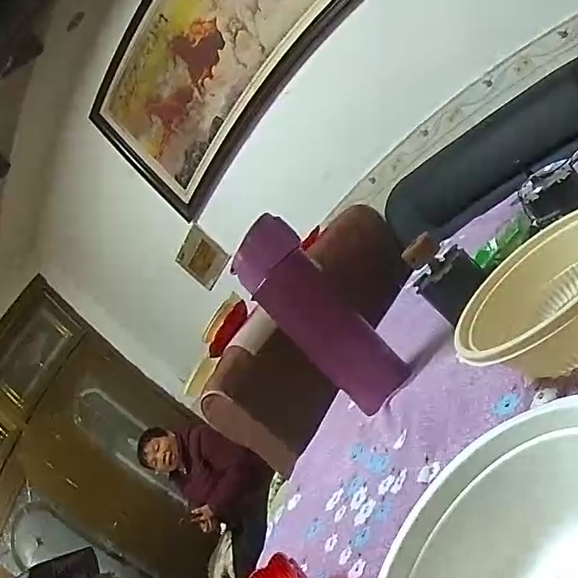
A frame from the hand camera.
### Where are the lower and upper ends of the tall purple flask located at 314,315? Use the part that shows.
391,396 and 242,233

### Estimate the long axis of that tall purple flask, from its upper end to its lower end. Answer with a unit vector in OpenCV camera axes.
x=0.69, y=0.72, z=-0.08

